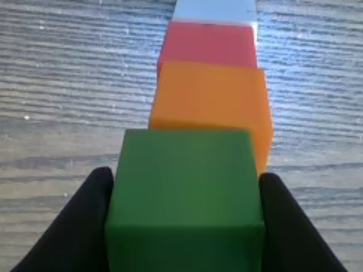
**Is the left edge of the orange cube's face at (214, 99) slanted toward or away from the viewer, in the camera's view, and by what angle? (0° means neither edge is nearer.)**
4° toward.

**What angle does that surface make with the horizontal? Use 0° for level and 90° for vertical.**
77°.

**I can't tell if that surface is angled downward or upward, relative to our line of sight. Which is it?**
Up.

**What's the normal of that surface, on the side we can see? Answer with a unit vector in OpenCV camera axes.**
(0.01, -0.67, -0.74)

